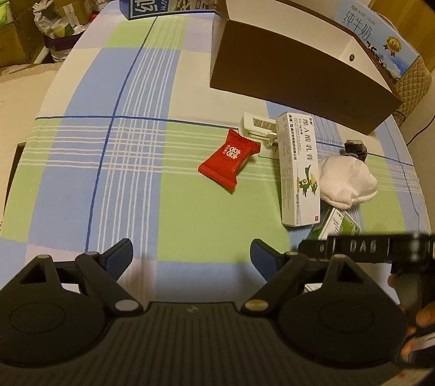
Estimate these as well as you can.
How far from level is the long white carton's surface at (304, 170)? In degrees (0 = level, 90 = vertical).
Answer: 20 deg.
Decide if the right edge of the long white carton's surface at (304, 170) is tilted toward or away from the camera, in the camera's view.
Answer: Away.
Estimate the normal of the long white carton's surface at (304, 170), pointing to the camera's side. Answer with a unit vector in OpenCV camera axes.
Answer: x=0.26, y=-0.01, z=-0.97
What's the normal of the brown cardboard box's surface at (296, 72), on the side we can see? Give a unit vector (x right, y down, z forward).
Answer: x=-0.05, y=0.93, z=-0.36
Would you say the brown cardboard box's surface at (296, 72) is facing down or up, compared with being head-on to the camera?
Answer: Down.
